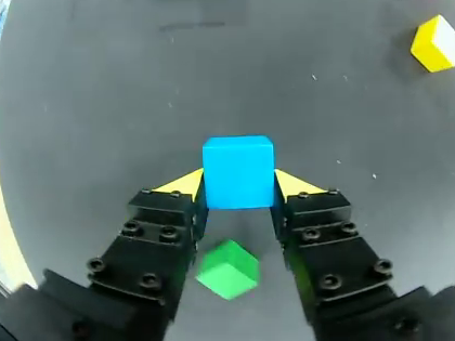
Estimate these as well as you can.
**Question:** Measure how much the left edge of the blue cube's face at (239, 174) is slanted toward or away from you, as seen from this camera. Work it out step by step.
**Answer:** Normal (right, down, forward): [-0.06, 0.32, -0.94]
Result: 0 degrees

